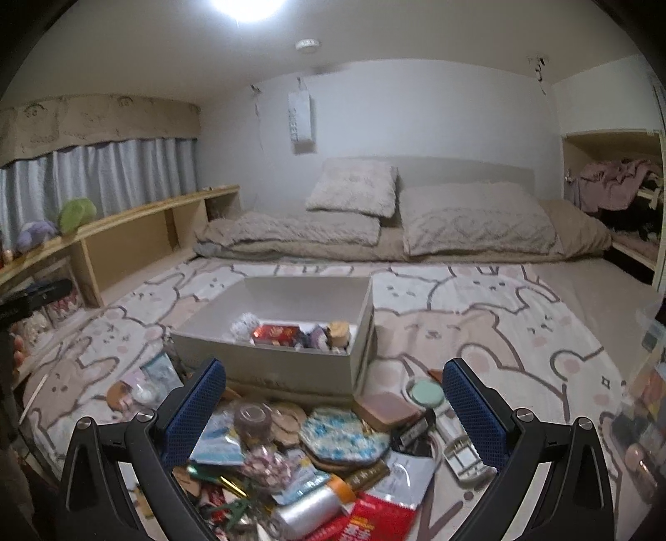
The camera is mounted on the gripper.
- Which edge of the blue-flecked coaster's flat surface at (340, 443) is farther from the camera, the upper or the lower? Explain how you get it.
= Normal (right, down, forward): x=-0.22, y=-0.93, z=-0.28
Result: Upper.
